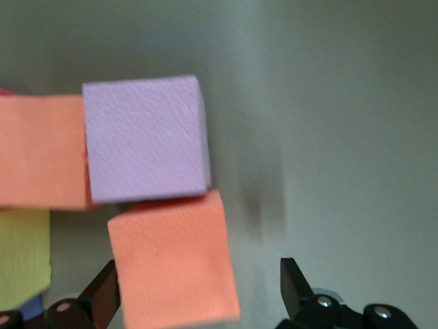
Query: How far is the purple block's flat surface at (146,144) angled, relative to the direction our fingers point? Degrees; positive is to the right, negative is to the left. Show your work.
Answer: Normal (right, down, forward): (-0.01, -0.02, -1.00)
Fingers: (0.00, -0.11, 0.99)
Result: 0
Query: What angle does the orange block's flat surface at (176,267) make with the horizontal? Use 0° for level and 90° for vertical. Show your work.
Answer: Normal (right, down, forward): (-0.06, -0.01, -1.00)
Up: (-0.02, 0.00, -1.00)
Result: 3 degrees
